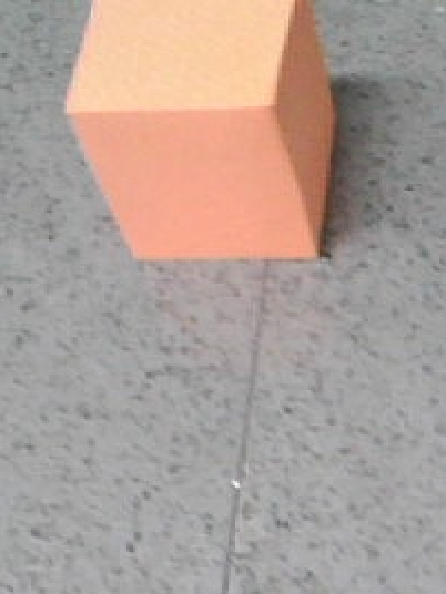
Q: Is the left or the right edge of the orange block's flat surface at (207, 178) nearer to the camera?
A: right
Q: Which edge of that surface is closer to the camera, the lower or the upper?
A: upper
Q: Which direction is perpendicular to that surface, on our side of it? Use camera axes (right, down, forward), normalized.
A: x=-0.15, y=0.78, z=-0.60
